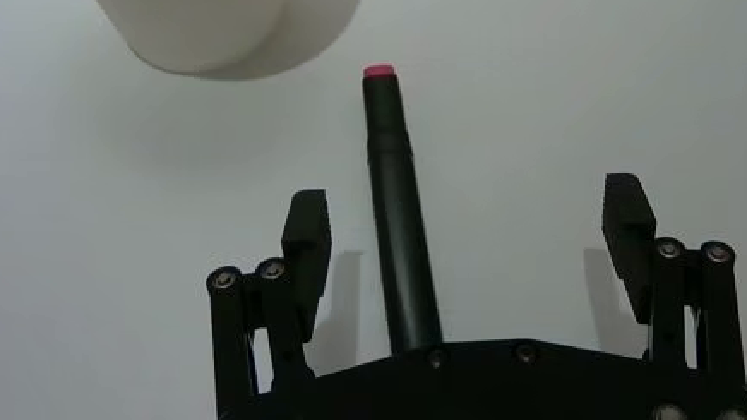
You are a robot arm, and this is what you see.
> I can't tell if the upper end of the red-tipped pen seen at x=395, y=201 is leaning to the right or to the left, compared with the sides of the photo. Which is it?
Left
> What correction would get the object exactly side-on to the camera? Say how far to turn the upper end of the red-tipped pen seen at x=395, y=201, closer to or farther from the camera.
Turn it closer to the camera by 22 deg
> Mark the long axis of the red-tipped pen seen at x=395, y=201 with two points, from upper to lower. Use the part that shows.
x=374, y=66 and x=419, y=351
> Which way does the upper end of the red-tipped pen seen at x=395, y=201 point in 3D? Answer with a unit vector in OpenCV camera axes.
x=-0.14, y=-0.92, z=0.36
